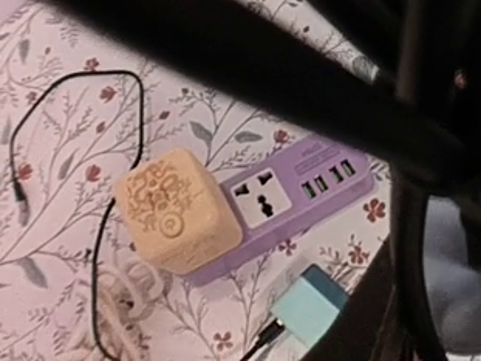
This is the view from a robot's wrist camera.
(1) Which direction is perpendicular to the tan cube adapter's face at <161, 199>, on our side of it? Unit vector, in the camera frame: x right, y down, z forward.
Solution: [-0.23, -0.28, -0.93]
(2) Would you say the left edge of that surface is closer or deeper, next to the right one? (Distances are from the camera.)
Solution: deeper
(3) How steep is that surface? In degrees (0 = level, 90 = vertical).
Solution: 6°
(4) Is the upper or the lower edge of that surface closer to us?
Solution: lower
